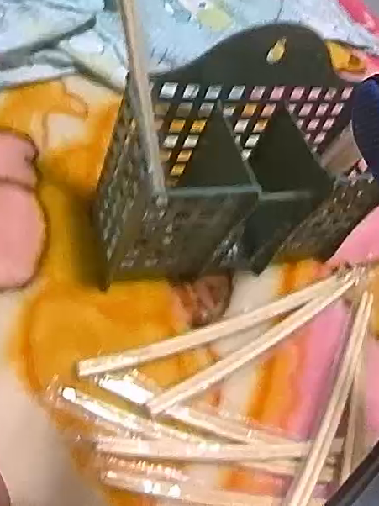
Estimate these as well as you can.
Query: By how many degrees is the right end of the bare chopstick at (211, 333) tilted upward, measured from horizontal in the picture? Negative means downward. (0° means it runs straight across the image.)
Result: 19
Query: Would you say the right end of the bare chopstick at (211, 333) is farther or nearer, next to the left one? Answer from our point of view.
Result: farther
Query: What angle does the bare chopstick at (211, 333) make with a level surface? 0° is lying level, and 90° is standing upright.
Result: 0°
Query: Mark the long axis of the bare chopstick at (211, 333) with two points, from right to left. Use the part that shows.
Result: (342, 278) and (75, 371)
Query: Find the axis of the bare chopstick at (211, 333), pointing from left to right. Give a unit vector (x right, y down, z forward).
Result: (0.85, -0.23, 0.47)
